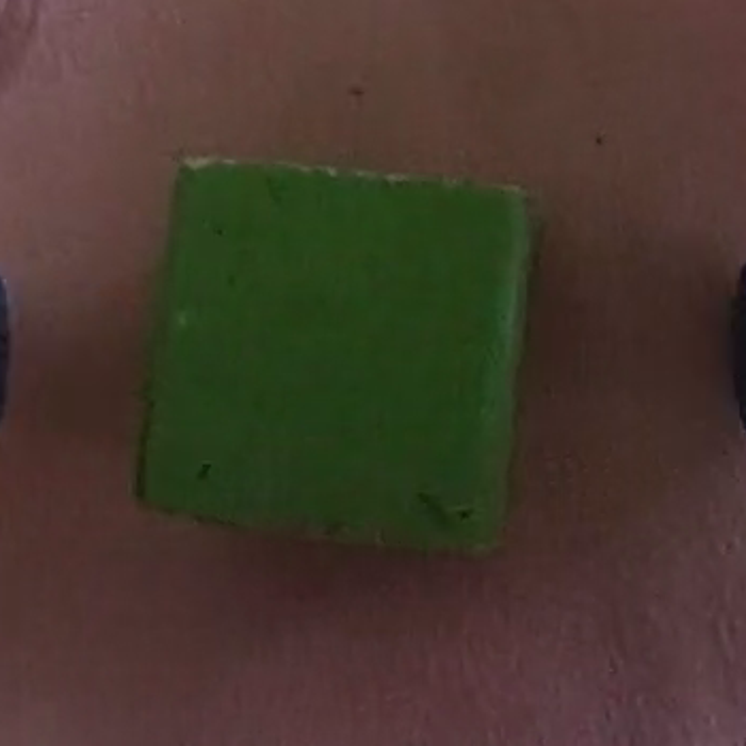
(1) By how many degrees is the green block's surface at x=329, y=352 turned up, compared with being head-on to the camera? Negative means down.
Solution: -1
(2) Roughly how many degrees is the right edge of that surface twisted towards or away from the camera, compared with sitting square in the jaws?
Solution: Towards by 8°.
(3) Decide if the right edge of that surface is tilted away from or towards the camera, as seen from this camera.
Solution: Towards.
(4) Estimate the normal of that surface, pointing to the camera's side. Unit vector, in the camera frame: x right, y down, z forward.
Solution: [-0.13, 0.03, -0.99]
